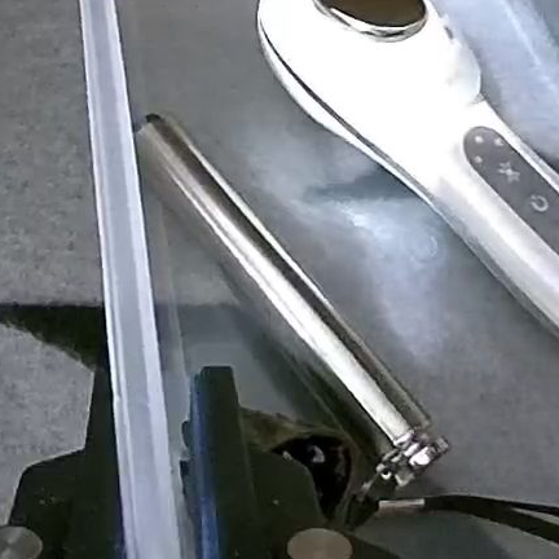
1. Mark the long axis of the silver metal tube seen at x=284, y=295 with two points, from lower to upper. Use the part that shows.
x=429, y=465 and x=137, y=126
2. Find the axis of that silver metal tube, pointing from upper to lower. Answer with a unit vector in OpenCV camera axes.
(0.62, 0.72, -0.31)
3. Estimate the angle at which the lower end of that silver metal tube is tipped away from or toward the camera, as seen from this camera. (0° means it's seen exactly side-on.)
19° toward the camera.
